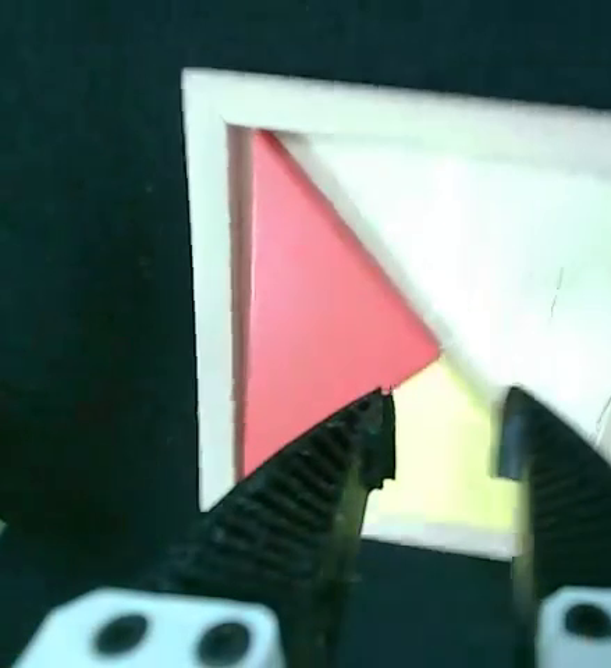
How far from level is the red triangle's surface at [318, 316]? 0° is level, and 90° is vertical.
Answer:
0°
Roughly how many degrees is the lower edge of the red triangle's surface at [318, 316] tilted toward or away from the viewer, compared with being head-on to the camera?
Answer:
22° away
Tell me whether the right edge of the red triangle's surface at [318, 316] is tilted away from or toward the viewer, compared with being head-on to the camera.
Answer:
toward
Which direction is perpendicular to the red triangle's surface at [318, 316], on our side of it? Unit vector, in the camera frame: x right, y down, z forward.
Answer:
[-0.23, 0.39, -0.89]
